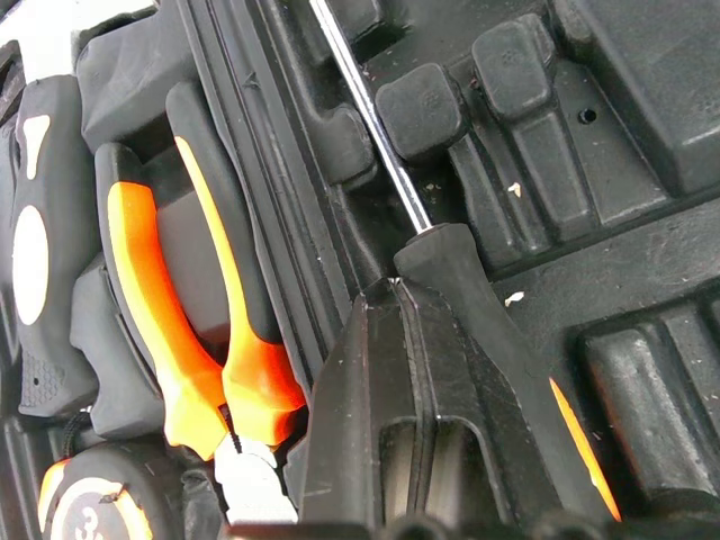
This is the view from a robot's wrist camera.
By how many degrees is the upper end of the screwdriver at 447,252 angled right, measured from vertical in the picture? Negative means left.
-30
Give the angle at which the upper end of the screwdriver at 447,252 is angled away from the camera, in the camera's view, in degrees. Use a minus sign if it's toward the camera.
18
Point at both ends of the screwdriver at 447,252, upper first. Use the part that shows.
304,4 and 598,521
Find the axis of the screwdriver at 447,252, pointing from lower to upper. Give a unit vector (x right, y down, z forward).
(-0.43, -0.86, 0.27)
